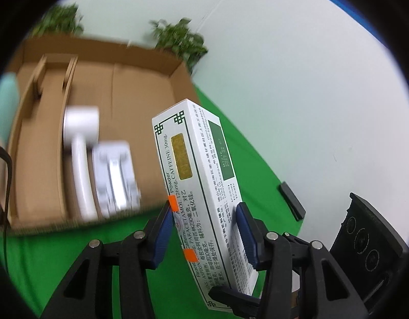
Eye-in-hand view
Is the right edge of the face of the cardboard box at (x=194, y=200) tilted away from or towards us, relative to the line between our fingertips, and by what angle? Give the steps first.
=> Normal (right, down, forward): [-0.40, -0.01, -0.91]
Line between the fingertips: [1.00, 0.01, 0.01]
Result: 24 degrees towards us
